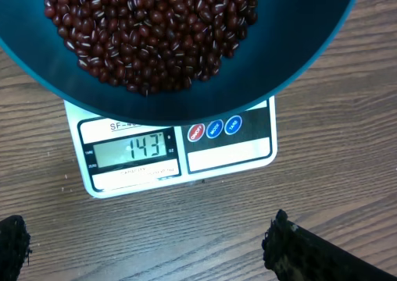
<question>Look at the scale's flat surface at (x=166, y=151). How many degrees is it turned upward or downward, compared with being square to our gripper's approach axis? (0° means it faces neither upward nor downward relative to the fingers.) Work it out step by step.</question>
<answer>Normal (right, down, forward): (0.25, 0.22, -0.94)
Fingers: (-0.16, -0.44, 0.89)
Result: 13° up.</answer>
